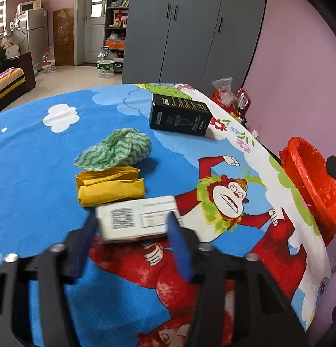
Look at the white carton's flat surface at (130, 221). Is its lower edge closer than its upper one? yep
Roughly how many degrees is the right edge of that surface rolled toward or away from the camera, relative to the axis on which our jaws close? 3° away
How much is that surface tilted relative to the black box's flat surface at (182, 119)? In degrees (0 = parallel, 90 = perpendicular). 80°
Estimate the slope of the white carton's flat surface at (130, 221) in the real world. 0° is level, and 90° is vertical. 6°
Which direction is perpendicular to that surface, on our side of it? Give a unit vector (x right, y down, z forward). x=0.25, y=-0.53, z=-0.81
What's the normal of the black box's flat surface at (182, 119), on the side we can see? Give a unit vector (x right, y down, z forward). x=0.08, y=0.74, z=-0.66
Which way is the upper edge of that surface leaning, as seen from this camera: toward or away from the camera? toward
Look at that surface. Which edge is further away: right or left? right
